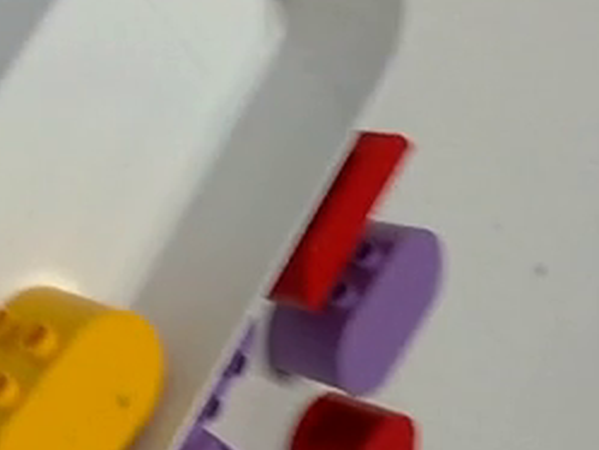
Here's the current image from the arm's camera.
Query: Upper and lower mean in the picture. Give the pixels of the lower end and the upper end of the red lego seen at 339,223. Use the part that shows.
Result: 293,309 and 388,130
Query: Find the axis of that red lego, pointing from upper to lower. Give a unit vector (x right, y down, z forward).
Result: x=-0.43, y=0.86, z=-0.27
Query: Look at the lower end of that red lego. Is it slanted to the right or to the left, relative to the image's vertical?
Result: Left.
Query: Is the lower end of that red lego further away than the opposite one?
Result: No.
